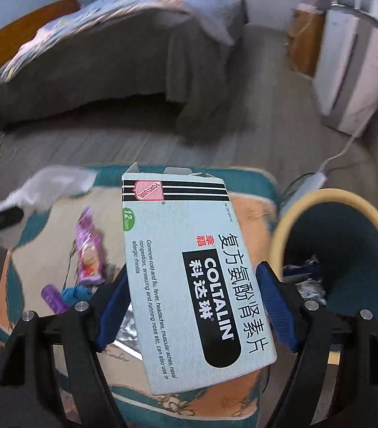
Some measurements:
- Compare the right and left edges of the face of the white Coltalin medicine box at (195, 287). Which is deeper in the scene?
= Right
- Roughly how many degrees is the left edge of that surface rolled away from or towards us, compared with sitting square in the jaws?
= 16 deg towards
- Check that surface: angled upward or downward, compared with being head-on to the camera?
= Up
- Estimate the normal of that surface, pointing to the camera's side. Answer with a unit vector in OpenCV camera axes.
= x=0.25, y=-0.51, z=-0.82
